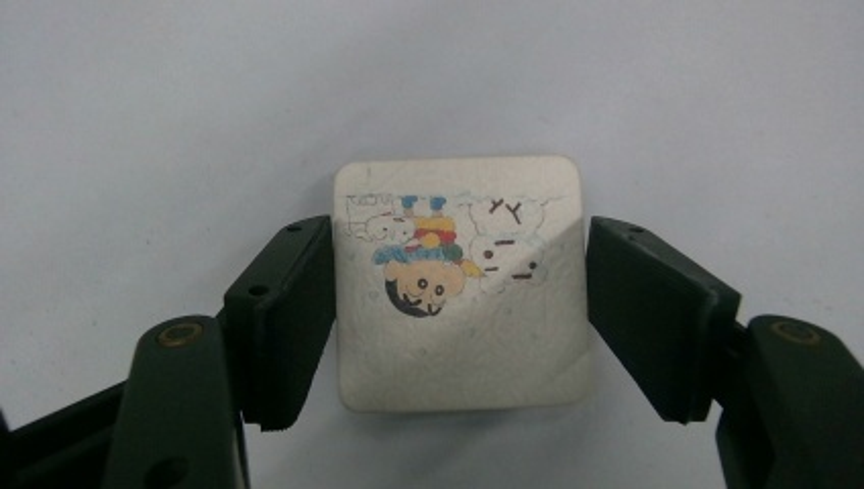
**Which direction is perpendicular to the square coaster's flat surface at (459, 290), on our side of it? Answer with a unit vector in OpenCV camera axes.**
(0.00, -0.07, -1.00)

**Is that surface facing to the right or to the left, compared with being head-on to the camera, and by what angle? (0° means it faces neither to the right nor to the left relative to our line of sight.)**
To the right by 4 deg.

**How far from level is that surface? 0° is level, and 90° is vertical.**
1 deg.

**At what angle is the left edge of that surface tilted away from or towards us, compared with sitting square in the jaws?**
0 deg.

